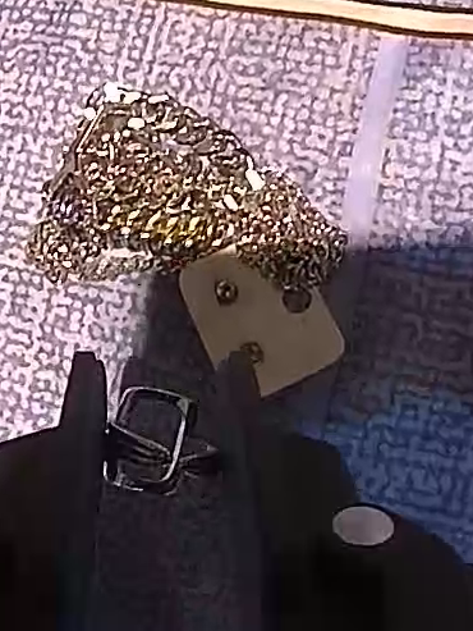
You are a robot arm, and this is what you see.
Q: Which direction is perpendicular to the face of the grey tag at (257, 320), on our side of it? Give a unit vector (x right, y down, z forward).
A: [-0.08, -0.20, -0.98]
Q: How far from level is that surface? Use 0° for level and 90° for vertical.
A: 7°
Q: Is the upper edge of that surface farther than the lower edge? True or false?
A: true
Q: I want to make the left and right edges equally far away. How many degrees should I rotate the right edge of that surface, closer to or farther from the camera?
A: turn it 3° farther from the camera
